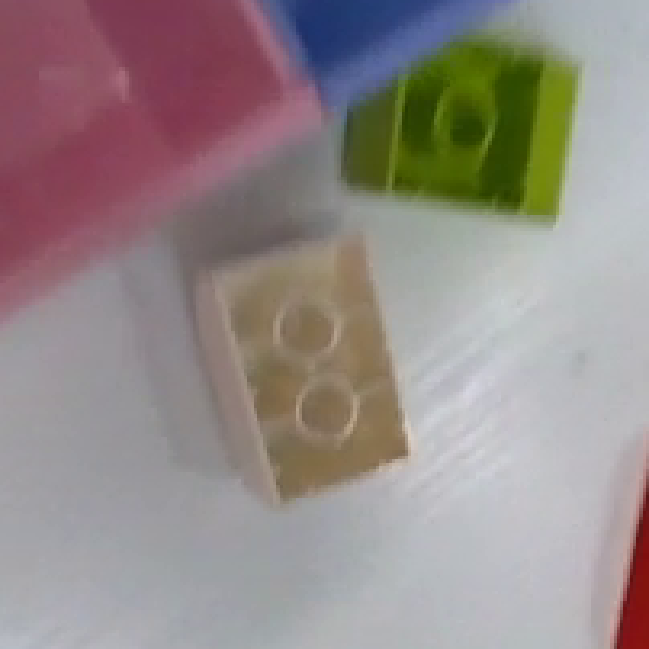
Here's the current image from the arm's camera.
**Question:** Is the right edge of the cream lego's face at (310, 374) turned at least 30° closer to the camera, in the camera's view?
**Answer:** Nope.

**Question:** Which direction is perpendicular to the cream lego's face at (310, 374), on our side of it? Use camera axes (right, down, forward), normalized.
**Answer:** (0.31, 0.09, -0.95)

